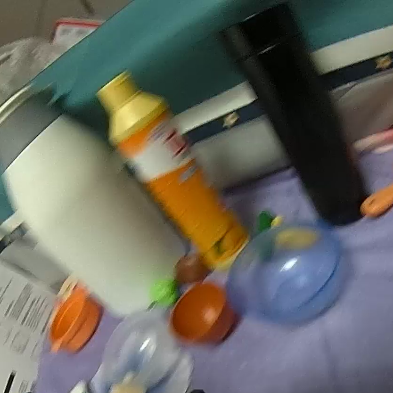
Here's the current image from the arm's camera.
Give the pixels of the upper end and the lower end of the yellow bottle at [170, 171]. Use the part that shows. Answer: [109, 81] and [234, 260]
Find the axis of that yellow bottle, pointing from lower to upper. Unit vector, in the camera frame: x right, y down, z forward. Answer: [-0.55, -0.77, -0.32]
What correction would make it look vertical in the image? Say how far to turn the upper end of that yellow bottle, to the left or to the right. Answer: Turn it 35° right.
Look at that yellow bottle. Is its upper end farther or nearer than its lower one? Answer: Nearer.
